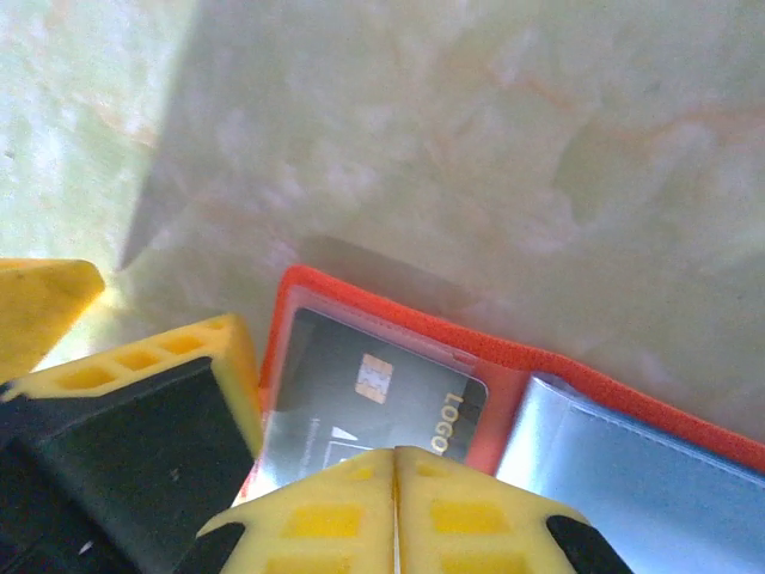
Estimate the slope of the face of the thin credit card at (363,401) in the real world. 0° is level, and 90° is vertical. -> 5°
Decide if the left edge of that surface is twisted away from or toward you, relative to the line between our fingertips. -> away from me
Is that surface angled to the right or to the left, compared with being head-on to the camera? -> to the left
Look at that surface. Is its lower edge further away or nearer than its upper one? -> further away
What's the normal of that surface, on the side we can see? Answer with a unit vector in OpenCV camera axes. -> [-0.44, 0.13, -0.89]
